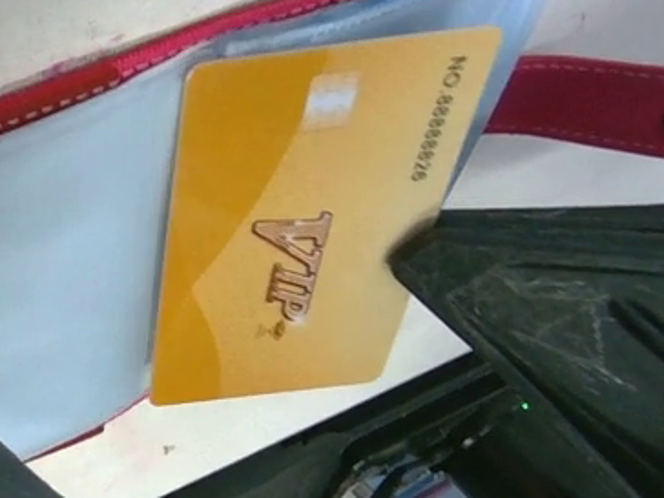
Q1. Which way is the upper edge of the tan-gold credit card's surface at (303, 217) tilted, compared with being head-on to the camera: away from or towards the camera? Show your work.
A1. Normal (right, down, forward): x=0.38, y=0.64, z=-0.67
Result: towards

